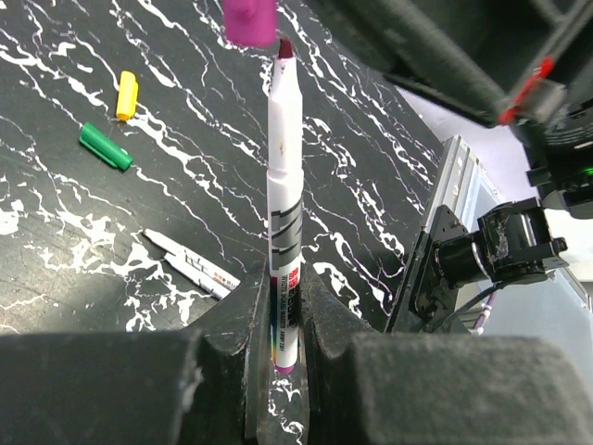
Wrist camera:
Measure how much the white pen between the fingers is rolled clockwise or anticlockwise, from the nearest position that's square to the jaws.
1 degree clockwise.
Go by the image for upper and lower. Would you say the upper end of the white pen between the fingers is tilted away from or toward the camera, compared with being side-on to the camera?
Toward the camera.
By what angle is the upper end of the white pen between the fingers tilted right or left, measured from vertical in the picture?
0 degrees.
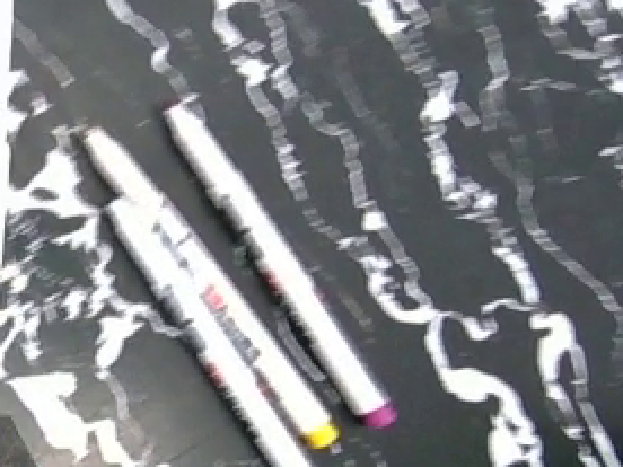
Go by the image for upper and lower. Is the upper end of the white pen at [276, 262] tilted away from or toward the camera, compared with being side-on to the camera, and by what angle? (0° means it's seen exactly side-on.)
11 degrees toward the camera.
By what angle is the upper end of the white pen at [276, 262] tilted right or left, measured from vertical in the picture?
33 degrees left.
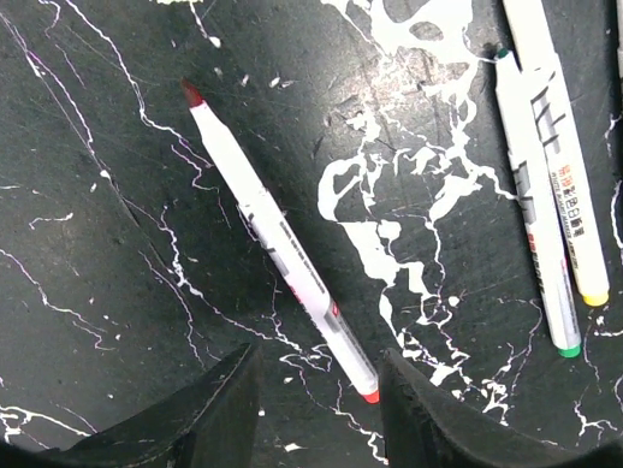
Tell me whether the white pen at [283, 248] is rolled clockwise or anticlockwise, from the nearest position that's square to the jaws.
Anticlockwise.
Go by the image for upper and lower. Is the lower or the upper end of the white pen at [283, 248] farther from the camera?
The lower end.
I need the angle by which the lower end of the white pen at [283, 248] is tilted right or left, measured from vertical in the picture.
32 degrees right.
